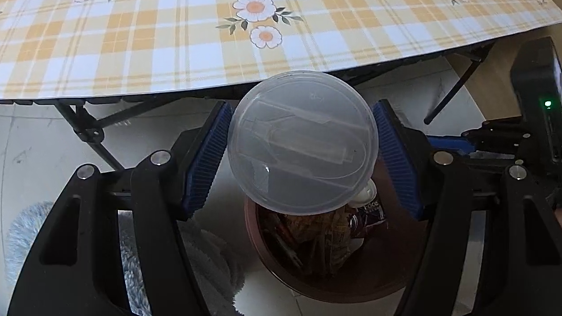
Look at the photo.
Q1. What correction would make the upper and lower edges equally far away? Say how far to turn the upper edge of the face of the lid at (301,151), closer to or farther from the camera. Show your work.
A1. Normal (right, down, forward): [-0.08, 0.01, -1.00]
Result: Turn it closer to the camera by 1 degree.

